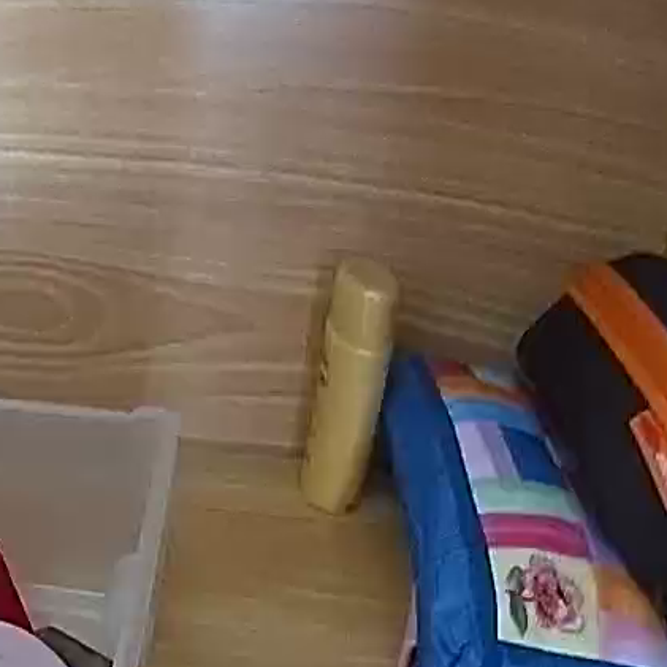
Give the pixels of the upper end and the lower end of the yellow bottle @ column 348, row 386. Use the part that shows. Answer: column 367, row 260 and column 325, row 511
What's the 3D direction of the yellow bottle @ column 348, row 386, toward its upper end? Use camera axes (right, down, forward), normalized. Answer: x=0.15, y=-0.92, z=-0.37
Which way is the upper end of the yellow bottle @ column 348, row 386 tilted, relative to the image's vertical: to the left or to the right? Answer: Right
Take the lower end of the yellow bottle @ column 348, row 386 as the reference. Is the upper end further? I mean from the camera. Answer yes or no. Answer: No
